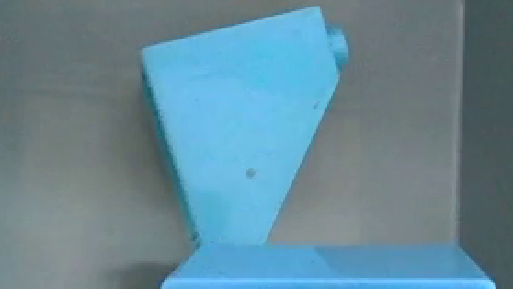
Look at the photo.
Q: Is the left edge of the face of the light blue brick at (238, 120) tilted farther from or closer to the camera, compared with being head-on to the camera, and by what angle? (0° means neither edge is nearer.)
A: Closer to the camera by 6 degrees
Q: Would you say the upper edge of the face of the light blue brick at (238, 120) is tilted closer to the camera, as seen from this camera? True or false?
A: False
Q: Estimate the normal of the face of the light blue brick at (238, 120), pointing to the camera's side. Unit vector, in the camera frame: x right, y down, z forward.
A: x=0.12, y=-0.13, z=-0.98
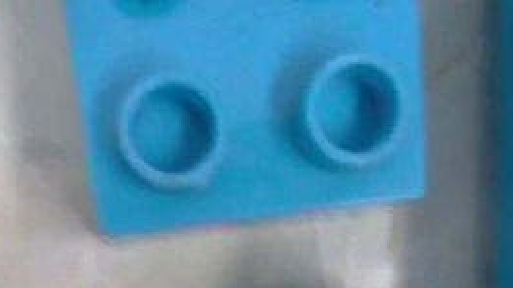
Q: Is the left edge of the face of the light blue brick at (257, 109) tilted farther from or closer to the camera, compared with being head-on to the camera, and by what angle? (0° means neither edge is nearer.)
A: Closer to the camera by 8 degrees
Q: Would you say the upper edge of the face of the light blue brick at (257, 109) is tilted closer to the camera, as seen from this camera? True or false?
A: False
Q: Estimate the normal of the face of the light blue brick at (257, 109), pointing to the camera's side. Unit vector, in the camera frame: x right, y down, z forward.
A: x=0.13, y=-0.13, z=-0.98
